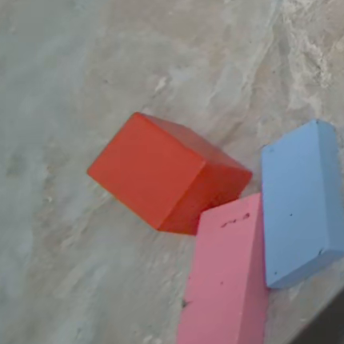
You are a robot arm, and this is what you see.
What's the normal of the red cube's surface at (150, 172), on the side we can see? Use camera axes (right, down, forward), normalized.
[-0.72, -0.26, -0.65]
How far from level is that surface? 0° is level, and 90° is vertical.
1 degree.
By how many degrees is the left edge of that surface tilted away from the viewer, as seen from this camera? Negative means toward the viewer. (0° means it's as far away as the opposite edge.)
49
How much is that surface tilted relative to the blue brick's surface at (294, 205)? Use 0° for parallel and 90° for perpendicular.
1 degree.
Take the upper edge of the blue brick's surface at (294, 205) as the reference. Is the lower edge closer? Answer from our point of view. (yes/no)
Yes.
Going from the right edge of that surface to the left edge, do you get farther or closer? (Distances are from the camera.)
Farther.
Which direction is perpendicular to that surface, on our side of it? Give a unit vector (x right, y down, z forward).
[-0.71, -0.27, -0.65]
